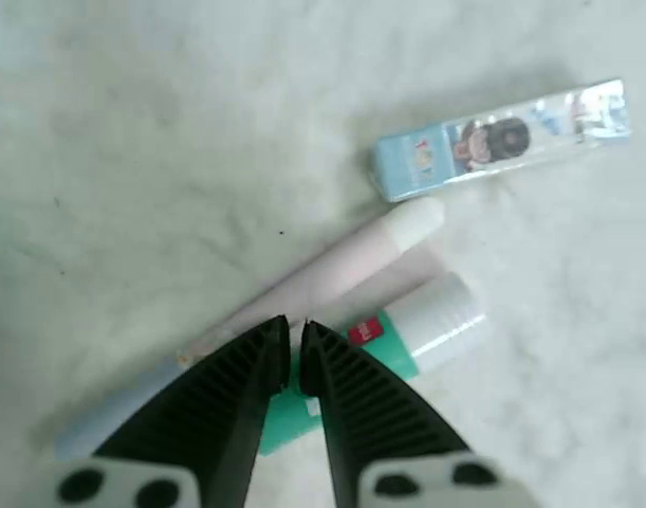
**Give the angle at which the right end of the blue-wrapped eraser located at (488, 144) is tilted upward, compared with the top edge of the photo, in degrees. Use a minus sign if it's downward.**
15

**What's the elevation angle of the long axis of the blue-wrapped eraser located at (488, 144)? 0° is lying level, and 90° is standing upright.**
1°

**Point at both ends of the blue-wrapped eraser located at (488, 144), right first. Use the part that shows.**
(626, 106) and (372, 175)

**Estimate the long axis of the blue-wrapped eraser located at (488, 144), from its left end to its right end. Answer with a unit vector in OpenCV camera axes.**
[0.96, -0.25, -0.10]

